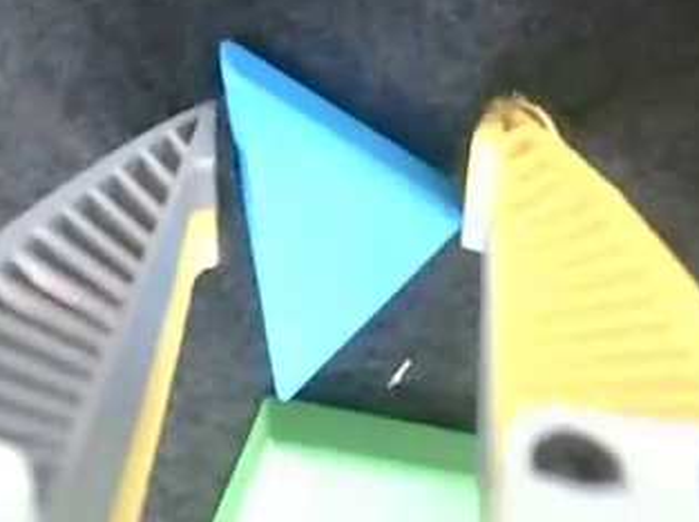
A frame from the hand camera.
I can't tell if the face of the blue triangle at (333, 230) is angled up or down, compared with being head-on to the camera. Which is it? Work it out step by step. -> Normal (right, down, forward): x=0.01, y=0.59, z=-0.81
Result: down
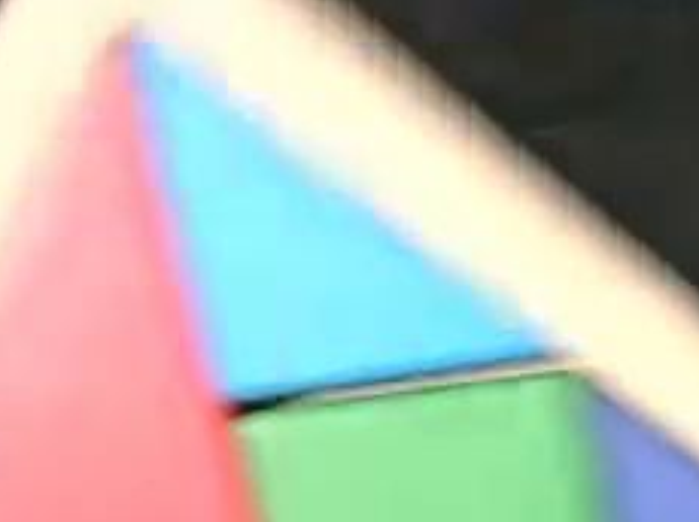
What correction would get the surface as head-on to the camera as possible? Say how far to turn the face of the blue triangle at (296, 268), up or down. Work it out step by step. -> Normal (right, down, forward): x=-0.27, y=0.01, z=-0.96
Result: turn it up by 1 degree
